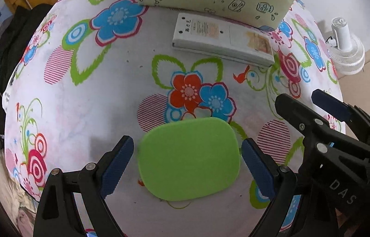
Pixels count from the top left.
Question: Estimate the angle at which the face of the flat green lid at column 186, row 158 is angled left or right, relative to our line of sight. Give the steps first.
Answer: Normal (right, down, forward): [0.11, -0.14, -0.98]
Result: 7 degrees right

